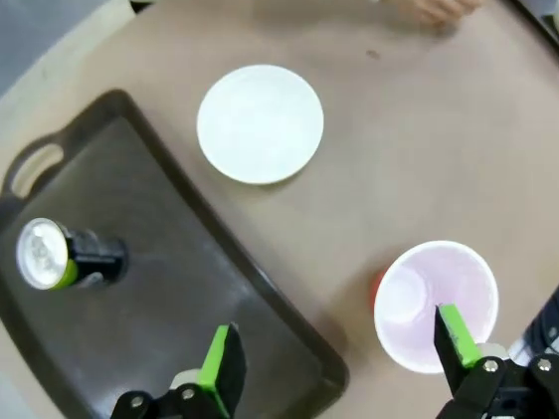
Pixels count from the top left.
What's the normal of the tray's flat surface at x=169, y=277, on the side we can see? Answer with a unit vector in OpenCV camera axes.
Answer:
x=-0.01, y=-0.14, z=-0.99
